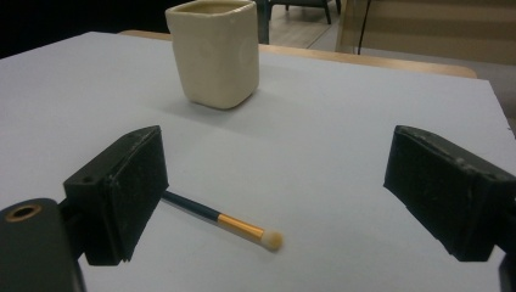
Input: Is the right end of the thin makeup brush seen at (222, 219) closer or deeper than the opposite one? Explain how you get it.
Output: Ends: right (281, 243); left (163, 194)
Axis, left to right (right, down, forward): (0.89, 0.24, -0.39)
Result: closer
